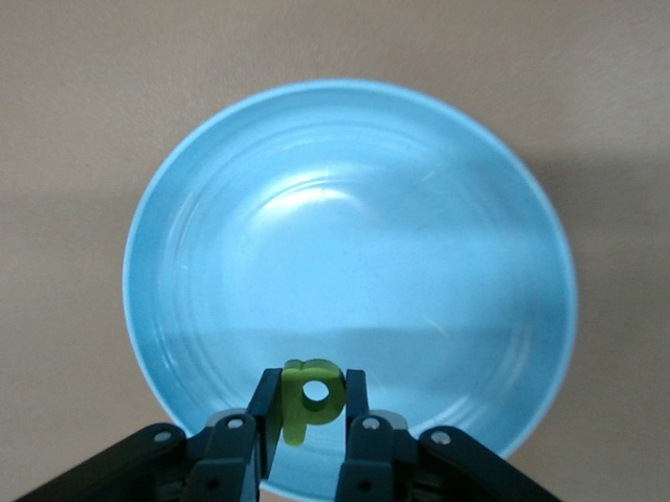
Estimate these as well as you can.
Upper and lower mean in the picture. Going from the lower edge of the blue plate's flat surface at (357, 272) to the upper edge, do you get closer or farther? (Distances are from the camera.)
Closer.
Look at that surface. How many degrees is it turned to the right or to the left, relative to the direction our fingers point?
Left by 8 deg.
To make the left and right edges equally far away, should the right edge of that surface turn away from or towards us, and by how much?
Turn it away from us by 5 deg.
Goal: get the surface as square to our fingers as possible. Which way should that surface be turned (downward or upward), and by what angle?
Turn it up by 8 deg.
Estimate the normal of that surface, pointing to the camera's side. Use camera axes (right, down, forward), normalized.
[-0.15, 0.22, -0.96]
